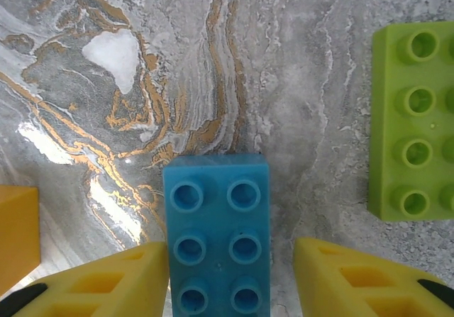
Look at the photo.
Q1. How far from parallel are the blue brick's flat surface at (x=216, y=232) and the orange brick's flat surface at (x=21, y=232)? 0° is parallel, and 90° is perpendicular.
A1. 86°.

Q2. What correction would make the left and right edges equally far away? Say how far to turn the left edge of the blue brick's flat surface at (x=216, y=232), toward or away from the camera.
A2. Turn it toward the camera by 3°.

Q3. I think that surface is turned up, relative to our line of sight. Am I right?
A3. No.

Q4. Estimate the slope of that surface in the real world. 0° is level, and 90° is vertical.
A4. 2°.

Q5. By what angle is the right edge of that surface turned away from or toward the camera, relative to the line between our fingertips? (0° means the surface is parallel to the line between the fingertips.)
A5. 0°.

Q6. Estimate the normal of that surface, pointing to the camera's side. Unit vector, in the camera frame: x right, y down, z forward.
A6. x=-0.01, y=0.16, z=-0.99

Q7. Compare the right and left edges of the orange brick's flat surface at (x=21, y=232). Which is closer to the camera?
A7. The left edge.

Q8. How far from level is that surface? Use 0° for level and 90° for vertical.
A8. 87°.

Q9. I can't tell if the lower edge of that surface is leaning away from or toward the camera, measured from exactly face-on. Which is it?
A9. Away from the camera.

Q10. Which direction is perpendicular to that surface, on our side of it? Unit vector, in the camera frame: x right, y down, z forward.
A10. x=1.00, y=0.07, z=-0.07

